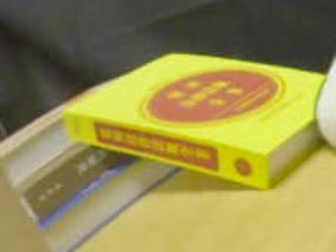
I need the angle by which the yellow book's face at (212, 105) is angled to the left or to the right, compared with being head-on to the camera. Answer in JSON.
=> {"direction": "left", "degrees": 7}
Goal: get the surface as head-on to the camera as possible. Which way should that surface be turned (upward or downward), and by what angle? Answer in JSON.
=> {"turn": "down", "degrees": 61}
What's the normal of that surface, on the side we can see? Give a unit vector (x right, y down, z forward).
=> (-0.12, -0.85, -0.51)
